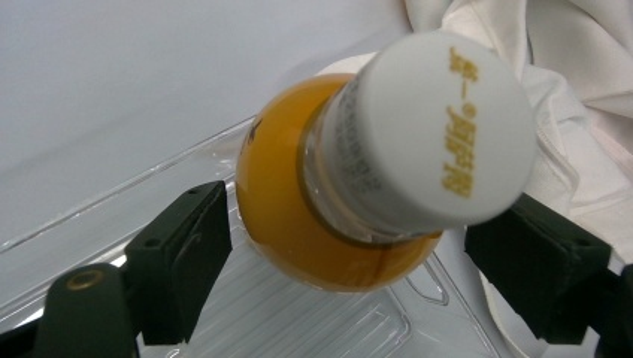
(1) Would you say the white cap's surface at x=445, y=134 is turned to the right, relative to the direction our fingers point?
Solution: yes
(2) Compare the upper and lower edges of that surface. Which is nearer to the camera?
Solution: lower
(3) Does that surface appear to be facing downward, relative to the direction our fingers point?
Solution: no
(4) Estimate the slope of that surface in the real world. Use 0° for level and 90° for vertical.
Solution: 2°
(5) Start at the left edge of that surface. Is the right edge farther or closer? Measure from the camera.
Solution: farther
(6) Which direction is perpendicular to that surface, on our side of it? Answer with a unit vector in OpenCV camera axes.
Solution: x=0.22, y=-0.14, z=-0.97
